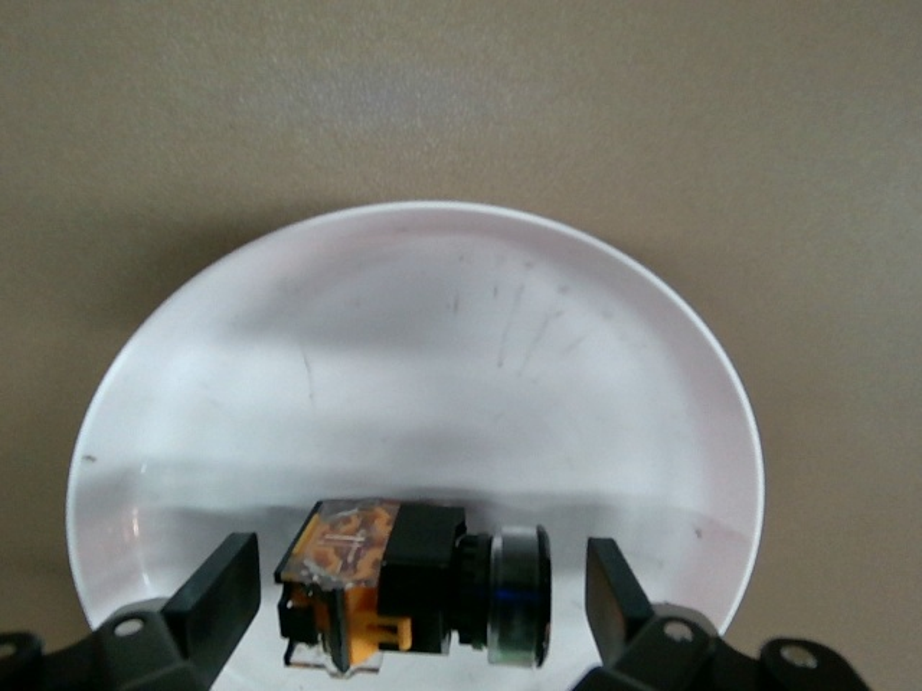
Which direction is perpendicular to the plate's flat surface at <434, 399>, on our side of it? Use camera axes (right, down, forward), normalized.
[0.08, 0.29, -0.95]
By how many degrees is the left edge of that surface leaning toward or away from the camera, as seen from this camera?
Toward by 2°.
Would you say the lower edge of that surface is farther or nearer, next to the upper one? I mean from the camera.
Farther.
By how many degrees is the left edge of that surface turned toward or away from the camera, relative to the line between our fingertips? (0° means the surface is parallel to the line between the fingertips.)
Toward by 4°.
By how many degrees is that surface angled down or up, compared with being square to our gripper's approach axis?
Down by 10°.
